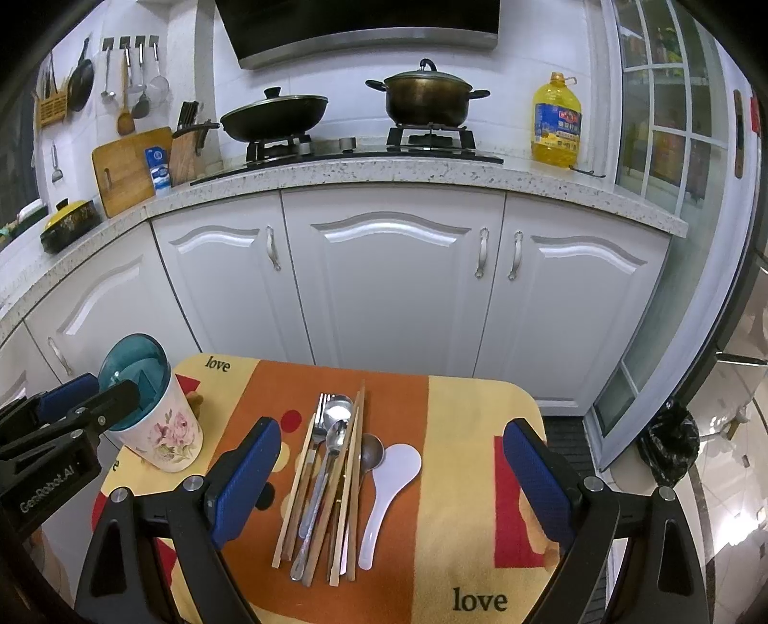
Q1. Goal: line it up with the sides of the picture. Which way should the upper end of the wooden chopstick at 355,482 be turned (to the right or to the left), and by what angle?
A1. Turn it to the left by 4°

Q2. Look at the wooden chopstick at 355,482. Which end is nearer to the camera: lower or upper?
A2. The lower end

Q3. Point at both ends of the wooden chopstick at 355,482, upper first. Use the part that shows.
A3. 362,381 and 349,580

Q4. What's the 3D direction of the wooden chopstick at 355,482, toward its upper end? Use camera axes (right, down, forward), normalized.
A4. x=0.02, y=-0.65, z=0.76

